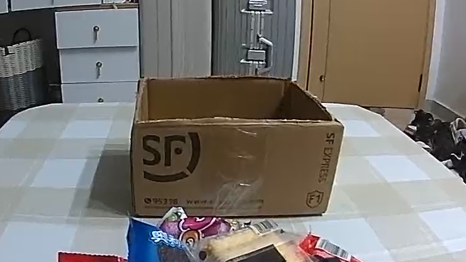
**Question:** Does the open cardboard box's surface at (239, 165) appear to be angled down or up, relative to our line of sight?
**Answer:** Down.

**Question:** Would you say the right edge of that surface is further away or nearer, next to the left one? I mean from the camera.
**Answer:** Further away.

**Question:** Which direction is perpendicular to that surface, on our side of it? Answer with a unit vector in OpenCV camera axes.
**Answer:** x=0.14, y=0.37, z=-0.92

